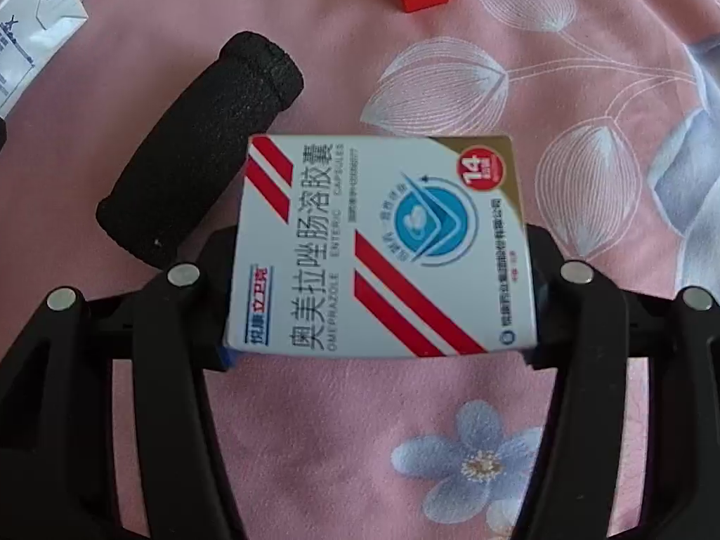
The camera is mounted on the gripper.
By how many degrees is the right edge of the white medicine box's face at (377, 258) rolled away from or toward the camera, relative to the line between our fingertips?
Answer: 0 degrees
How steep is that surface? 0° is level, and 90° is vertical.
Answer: 3 degrees
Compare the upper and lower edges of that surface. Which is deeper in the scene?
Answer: the upper edge
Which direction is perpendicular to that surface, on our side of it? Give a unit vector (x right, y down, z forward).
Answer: x=-0.04, y=-0.18, z=-0.98
